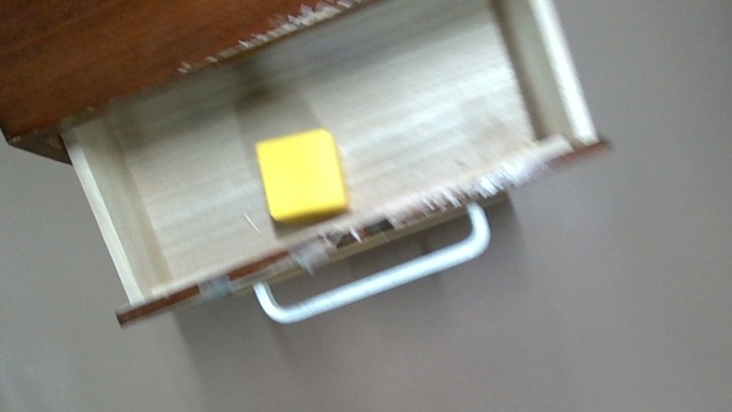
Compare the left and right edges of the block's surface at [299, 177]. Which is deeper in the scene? left
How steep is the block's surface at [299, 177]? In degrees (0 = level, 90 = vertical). 2 deg
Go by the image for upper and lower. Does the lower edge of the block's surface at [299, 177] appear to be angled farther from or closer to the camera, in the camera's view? closer
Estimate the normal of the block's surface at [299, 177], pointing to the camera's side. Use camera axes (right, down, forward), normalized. [-0.07, -0.11, -0.99]
